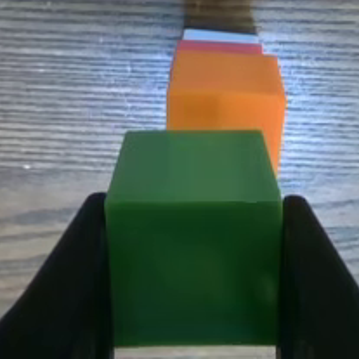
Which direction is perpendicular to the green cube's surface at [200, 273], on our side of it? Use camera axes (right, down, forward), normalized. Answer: (-0.02, 0.33, -0.94)
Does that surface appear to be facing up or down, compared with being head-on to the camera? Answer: Down.
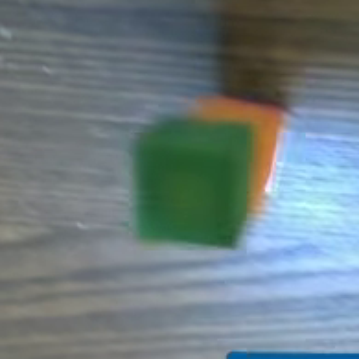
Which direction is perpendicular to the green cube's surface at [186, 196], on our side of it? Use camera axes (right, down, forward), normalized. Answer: (-0.26, 0.28, -0.93)
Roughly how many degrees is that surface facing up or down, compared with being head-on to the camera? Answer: Down by 18 degrees.
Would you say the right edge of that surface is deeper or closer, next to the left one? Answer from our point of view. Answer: Closer.
